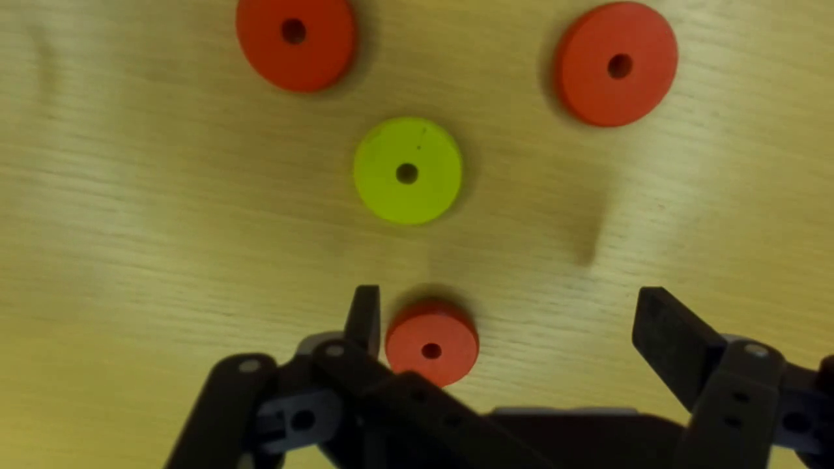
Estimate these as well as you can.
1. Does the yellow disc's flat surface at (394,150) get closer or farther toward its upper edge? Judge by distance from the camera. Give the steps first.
Normal (right, down, forward): [-0.04, 0.38, -0.92]
Result: Closer
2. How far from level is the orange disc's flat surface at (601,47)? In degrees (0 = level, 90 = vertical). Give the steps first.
Normal (right, down, forward): [-0.03, 0.36, -0.93]
Up: [-0.02, 0.38, -0.92]
Result: 1 deg
